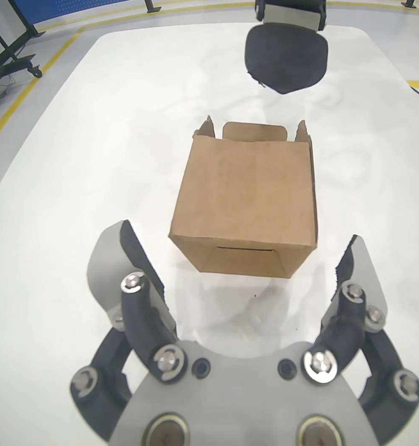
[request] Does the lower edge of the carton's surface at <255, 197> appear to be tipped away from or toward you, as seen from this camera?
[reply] Toward
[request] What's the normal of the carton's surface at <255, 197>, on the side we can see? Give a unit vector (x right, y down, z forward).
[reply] [-0.21, -0.49, -0.85]
